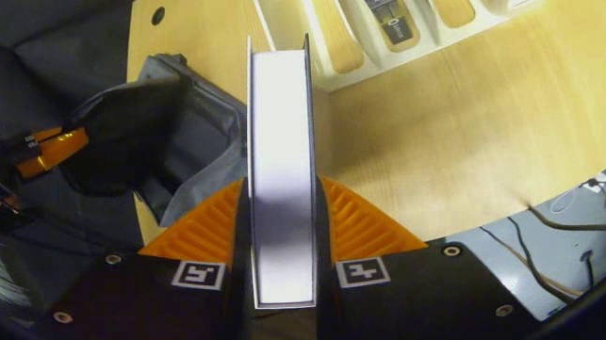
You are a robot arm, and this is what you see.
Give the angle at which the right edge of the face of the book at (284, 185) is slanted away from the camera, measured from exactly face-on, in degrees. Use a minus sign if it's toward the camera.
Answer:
0
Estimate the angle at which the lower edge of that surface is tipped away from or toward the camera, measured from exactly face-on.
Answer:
0 deg
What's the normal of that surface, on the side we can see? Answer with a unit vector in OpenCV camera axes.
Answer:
[0.06, -0.05, -1.00]
